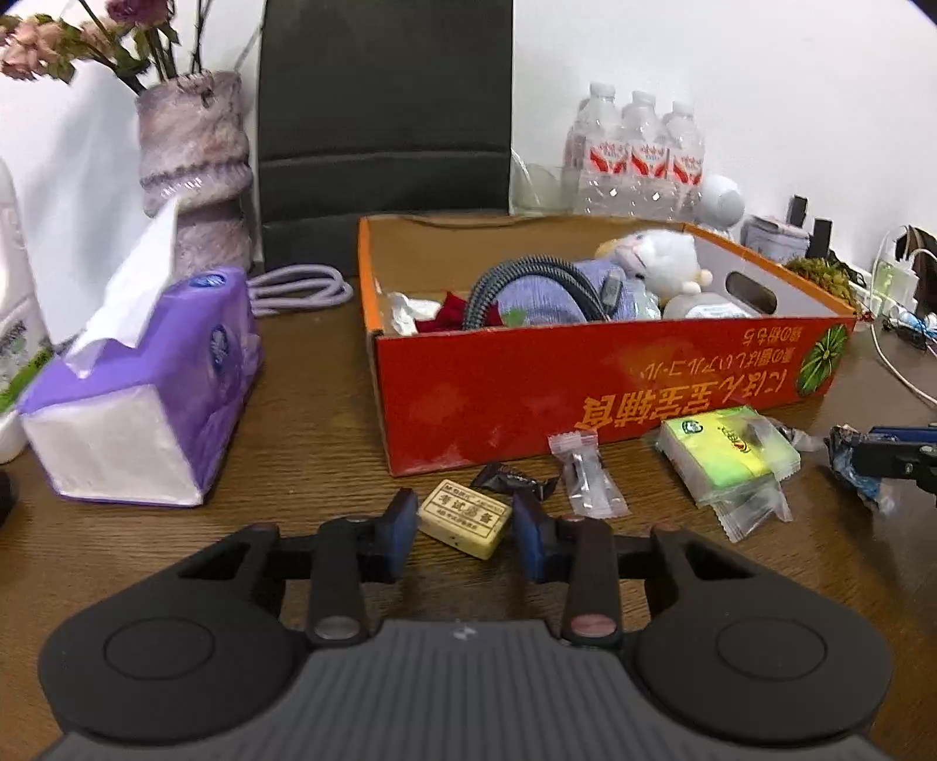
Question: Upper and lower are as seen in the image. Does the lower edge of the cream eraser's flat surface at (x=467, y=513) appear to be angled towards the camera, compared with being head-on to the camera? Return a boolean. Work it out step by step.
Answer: Normal (right, down, forward): x=-0.02, y=-0.80, z=-0.60
Result: true

